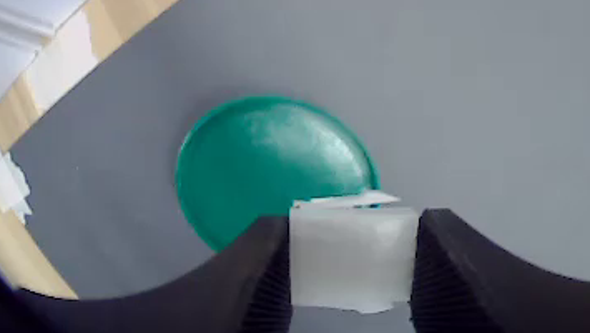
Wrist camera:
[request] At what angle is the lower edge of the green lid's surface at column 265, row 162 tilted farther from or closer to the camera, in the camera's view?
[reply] 7 degrees farther from the camera
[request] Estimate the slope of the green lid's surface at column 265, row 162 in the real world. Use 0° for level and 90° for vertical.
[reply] 1 degree
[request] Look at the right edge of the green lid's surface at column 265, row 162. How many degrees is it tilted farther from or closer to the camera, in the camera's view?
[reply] 10 degrees closer to the camera
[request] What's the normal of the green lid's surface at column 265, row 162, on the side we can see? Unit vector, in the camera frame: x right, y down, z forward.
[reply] (-0.11, 0.12, -0.99)
